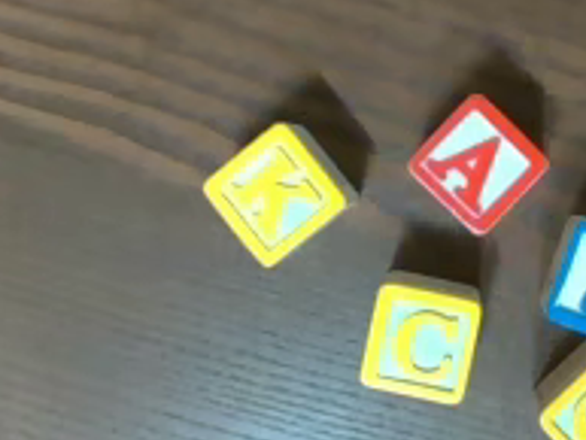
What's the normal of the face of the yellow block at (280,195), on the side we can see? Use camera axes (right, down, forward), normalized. [-0.18, 0.07, -0.98]
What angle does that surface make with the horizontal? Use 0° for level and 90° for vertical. 0 deg
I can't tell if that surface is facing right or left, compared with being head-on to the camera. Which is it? Left
